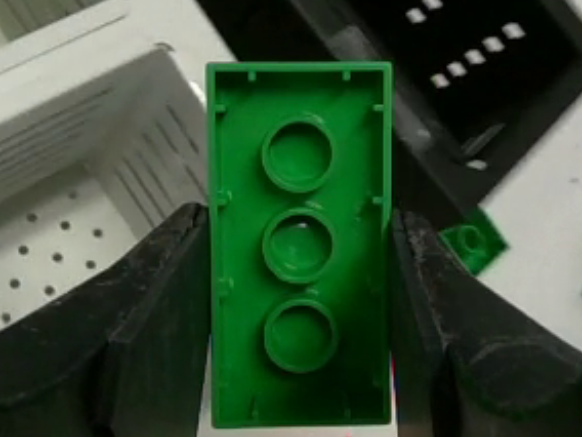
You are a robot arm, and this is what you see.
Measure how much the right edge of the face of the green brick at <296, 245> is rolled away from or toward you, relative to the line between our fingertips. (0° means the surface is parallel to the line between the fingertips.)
5° away from me
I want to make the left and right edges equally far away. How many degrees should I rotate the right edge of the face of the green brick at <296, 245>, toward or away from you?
turn it 2° toward me
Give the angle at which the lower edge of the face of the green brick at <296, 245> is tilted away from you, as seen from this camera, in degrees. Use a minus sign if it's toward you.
7
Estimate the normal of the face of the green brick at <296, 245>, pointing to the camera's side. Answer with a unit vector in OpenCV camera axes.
x=0.03, y=0.09, z=-1.00
